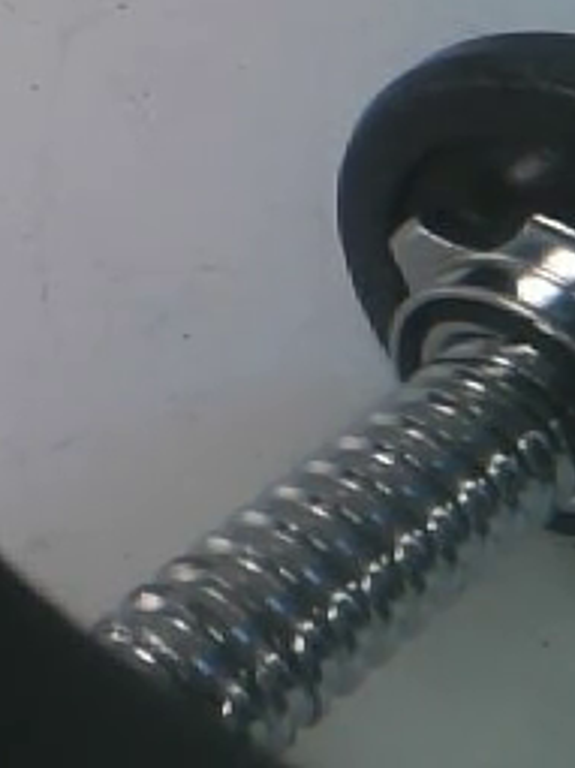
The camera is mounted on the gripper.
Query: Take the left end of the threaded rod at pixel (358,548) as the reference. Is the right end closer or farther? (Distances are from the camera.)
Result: farther
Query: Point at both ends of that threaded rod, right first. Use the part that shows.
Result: (563,376) and (159,716)
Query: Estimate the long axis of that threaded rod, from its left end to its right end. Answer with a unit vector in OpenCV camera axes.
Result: (0.65, -0.52, 0.55)
